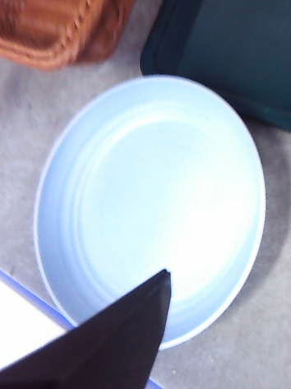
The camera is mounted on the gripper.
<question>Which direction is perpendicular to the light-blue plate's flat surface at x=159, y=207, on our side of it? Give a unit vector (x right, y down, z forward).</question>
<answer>x=-0.58, y=-0.16, z=-0.80</answer>
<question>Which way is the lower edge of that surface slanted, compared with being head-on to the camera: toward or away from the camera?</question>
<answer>Toward the camera.</answer>
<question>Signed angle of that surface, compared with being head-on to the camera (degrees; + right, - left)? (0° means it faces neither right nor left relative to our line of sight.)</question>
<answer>-34</answer>
